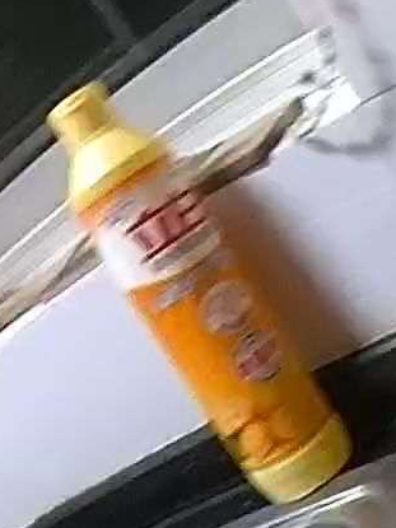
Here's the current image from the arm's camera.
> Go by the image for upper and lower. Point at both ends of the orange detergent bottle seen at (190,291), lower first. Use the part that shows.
(312,491) and (77,89)
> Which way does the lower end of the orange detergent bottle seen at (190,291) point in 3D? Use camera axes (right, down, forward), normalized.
(0.52, 0.85, 0.05)
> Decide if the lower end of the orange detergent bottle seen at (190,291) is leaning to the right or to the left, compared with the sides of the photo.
Right.
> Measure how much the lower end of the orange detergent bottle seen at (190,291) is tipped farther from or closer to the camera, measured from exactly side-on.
4° farther.
